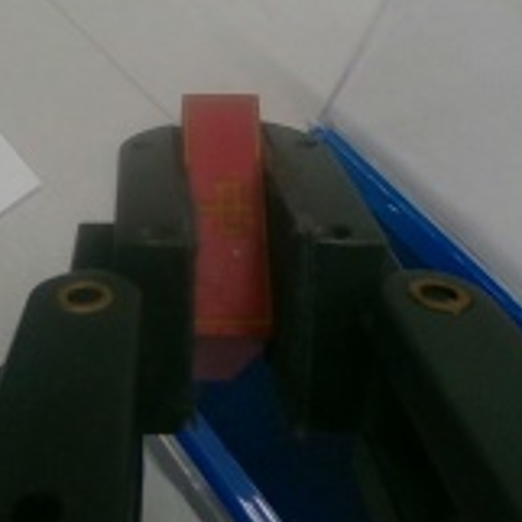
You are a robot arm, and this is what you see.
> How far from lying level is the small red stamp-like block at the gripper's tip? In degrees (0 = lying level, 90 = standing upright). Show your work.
Ends: upper column 217, row 93; lower column 241, row 377
Axis, lower to upper (right, down, forward): [-0.09, -0.92, 0.38]
Up: [0.06, -0.39, -0.92]
Result: 0°
